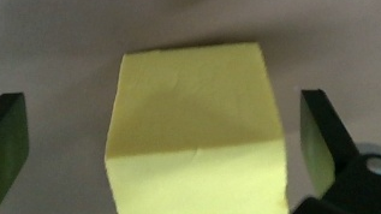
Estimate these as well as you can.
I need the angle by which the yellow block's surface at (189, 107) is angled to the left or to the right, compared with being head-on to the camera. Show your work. Normal (right, down, forward): x=-0.12, y=-0.72, z=-0.68
Result: 10° left
